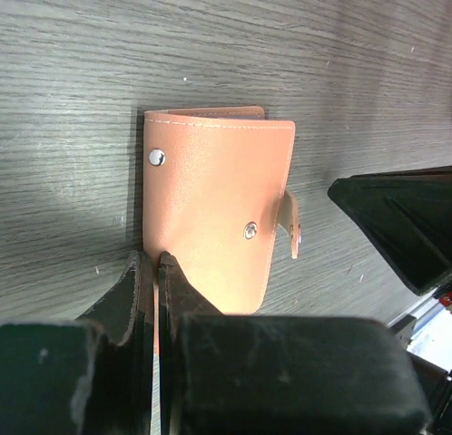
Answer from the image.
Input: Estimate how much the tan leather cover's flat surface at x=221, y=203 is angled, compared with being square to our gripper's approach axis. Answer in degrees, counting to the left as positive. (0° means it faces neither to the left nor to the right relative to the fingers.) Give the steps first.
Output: Normal (right, down, forward): [0.65, 0.31, -0.69]
Fingers: [-0.12, -0.77, 0.63]
Result: -34
